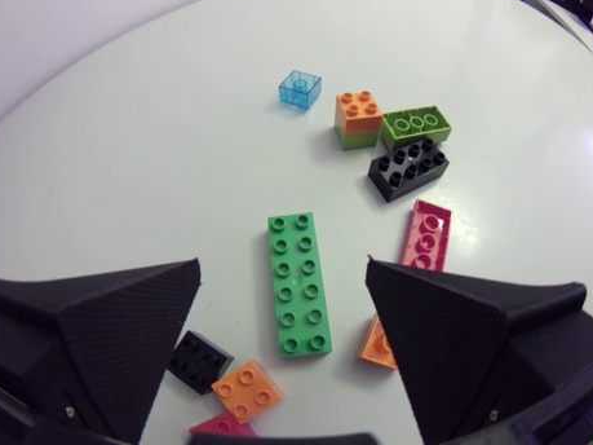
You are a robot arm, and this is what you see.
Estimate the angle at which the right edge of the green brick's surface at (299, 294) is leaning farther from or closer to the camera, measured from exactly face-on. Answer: 1 degree closer to the camera.
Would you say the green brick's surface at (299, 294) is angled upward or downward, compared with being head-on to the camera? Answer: Upward.
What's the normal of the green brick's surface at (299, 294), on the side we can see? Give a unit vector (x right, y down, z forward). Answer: (-0.02, -0.43, -0.90)
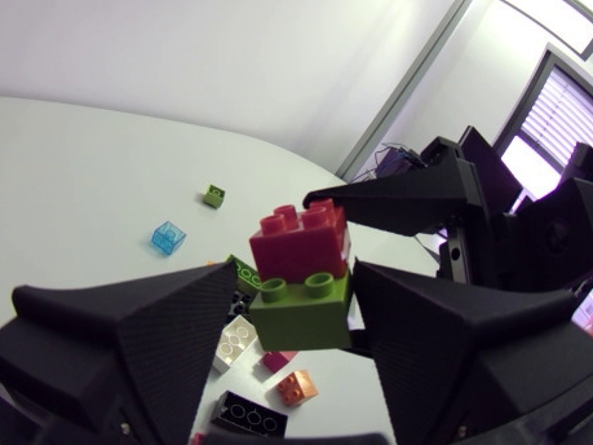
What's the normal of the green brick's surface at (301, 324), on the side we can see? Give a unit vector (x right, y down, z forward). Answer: (-0.15, 0.44, -0.88)
